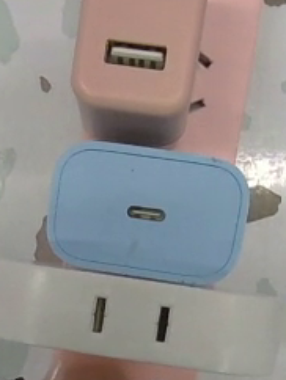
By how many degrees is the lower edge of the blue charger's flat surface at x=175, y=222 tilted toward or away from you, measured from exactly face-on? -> 0 degrees.
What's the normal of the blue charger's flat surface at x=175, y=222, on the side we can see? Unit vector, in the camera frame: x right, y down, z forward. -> (-0.02, -0.04, -1.00)
